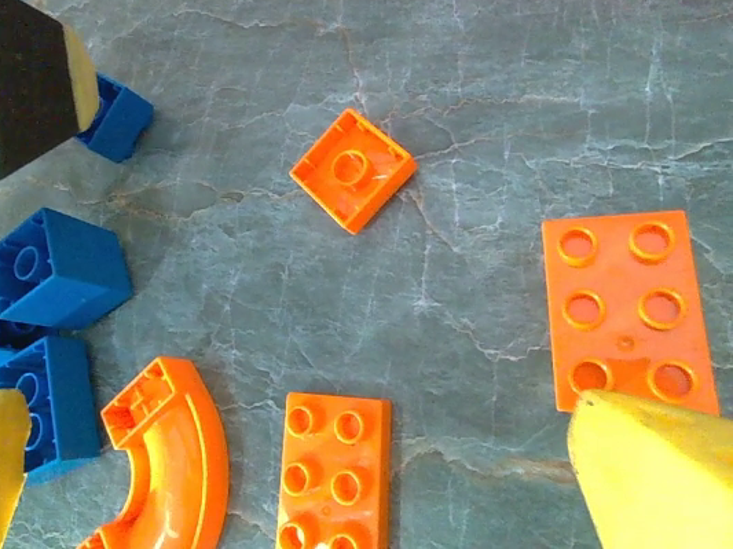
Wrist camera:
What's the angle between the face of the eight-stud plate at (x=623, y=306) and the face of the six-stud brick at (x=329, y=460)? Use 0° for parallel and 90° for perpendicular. 2 degrees
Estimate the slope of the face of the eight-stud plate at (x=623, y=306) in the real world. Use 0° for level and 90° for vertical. 2 degrees
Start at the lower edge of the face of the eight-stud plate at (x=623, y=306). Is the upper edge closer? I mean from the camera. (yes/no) No
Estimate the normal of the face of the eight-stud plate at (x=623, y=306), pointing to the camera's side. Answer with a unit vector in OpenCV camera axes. x=-0.32, y=-0.22, z=-0.92
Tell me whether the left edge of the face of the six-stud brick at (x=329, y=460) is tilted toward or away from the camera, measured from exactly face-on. Away
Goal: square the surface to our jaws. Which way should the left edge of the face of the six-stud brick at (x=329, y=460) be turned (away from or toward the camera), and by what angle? Turn it toward the camera by 24 degrees
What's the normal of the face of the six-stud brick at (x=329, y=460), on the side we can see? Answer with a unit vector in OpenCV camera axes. x=-0.29, y=-0.22, z=-0.93
